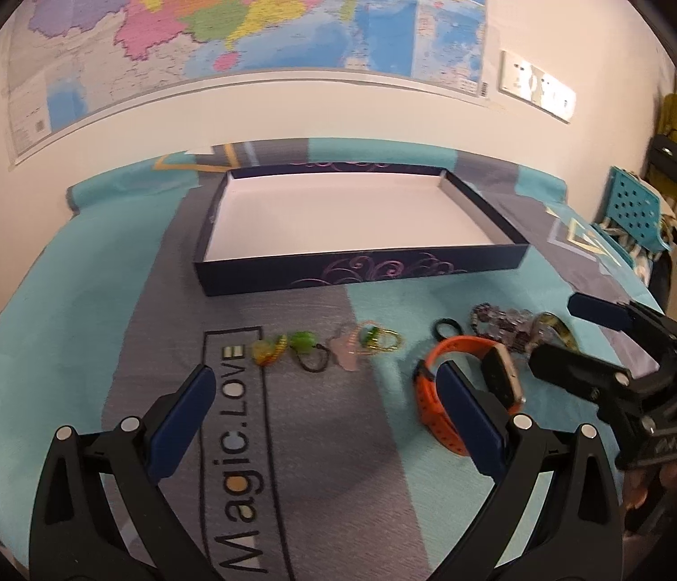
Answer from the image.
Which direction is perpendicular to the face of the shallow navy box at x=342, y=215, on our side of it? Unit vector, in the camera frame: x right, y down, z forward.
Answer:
(0.08, -0.69, -0.72)
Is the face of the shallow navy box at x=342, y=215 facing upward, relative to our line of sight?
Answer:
yes
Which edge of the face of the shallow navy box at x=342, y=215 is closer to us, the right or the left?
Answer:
the left edge
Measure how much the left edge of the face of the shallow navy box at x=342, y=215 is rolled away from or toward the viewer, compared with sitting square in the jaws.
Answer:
toward the viewer by 2 degrees
